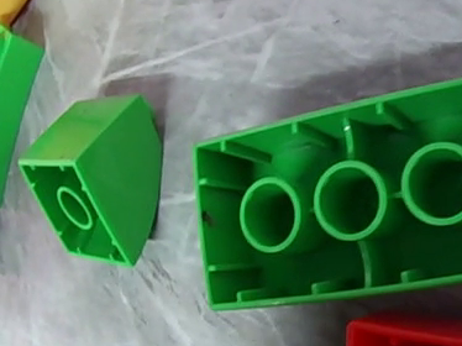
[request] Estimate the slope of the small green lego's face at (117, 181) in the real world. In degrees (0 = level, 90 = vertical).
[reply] 89°
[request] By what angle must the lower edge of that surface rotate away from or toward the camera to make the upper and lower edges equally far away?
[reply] Turn it toward the camera by 1°
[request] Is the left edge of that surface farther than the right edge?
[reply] No
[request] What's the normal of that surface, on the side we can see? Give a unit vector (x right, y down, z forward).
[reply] x=0.82, y=0.00, z=-0.57
